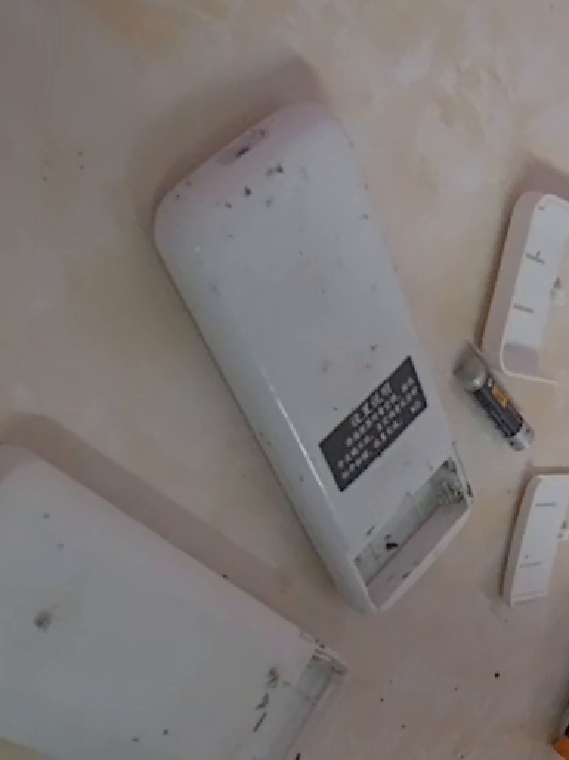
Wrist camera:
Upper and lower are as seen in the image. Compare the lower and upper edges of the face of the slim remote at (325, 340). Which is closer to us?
Upper.
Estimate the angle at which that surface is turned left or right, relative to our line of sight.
Right by 41 degrees.
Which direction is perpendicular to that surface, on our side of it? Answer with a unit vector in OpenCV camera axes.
(0.61, 0.23, -0.76)
